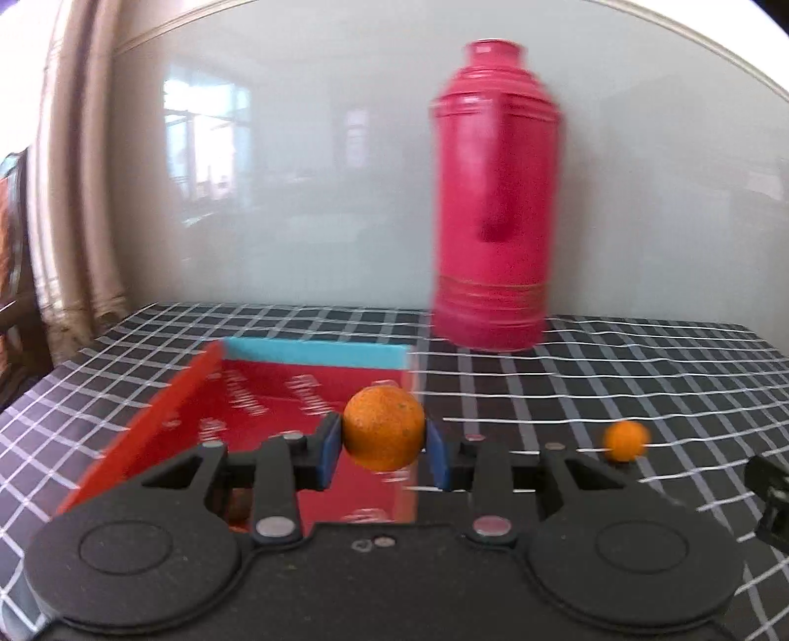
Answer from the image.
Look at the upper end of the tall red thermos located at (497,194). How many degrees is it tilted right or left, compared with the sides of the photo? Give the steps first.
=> Ends: upper (495,39); lower (486,351)
Result: 2° right.
